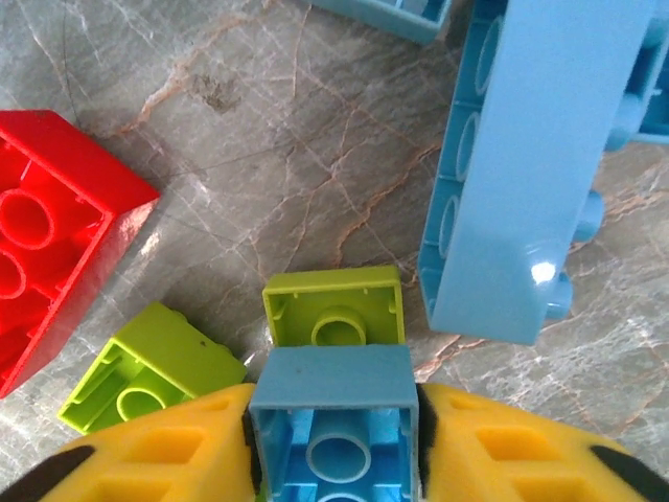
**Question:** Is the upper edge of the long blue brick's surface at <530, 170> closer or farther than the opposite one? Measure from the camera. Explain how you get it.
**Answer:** Normal (right, down, forward): (-0.15, 0.35, -0.93)
Result: closer

